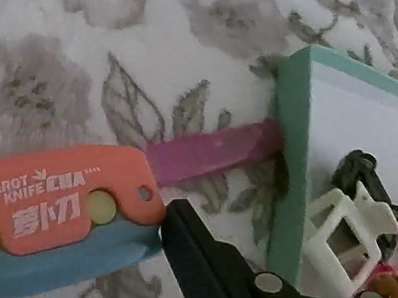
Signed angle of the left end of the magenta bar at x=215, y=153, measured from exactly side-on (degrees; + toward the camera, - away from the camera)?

36

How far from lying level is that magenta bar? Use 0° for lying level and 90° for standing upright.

0 deg.

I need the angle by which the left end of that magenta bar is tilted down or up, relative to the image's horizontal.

Down by 15 deg.

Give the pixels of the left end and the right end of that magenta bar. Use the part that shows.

x=147, y=169 and x=281, y=134

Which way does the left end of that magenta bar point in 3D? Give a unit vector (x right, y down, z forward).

(-0.82, 0.19, -0.53)

